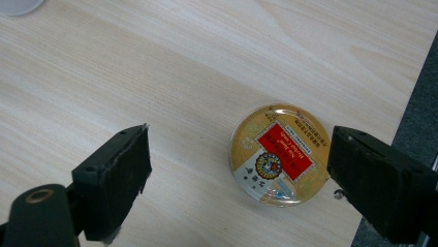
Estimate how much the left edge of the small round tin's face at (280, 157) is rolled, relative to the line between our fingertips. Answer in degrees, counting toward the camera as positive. 1
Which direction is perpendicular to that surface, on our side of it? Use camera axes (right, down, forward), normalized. [0.02, -0.08, -1.00]
